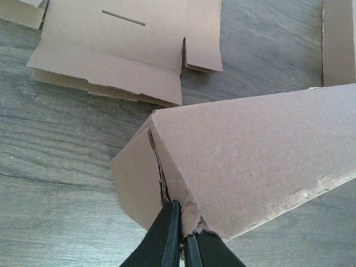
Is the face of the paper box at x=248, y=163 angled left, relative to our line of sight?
No
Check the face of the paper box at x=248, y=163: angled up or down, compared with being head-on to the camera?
Up
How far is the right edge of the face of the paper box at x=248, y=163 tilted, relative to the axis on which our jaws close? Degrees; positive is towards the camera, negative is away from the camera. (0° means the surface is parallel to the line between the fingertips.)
-12
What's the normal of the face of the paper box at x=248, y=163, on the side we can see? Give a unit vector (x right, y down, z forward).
[0.19, -0.66, -0.73]
